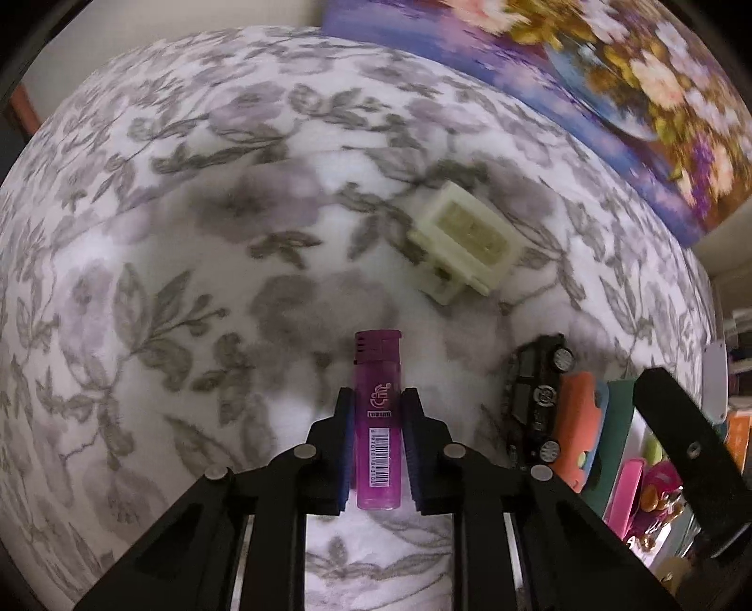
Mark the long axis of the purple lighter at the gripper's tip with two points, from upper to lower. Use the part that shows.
x=375, y=329 and x=378, y=510

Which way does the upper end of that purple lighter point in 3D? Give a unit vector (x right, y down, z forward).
(-0.02, -0.94, 0.33)

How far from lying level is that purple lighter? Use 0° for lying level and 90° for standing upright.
4°

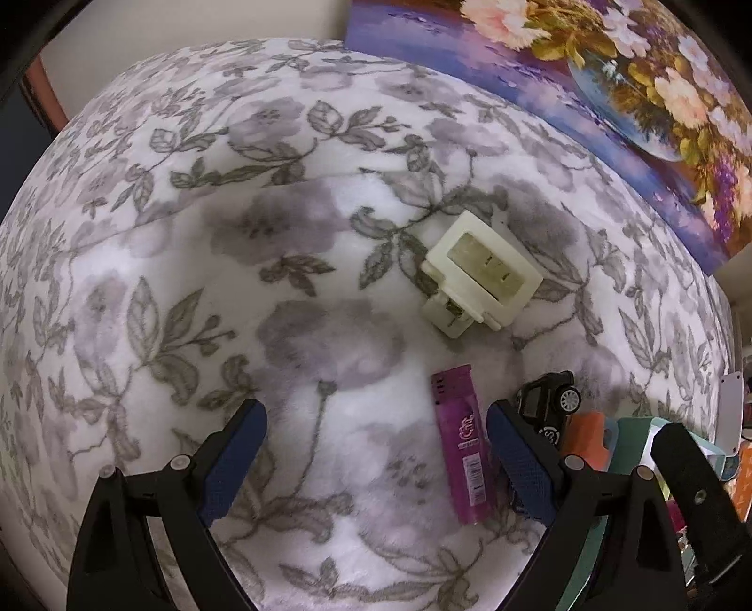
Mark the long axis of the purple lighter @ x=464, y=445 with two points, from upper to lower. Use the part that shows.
x=449, y=368 and x=476, y=522

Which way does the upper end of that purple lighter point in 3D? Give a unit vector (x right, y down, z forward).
(-0.19, -0.94, 0.28)

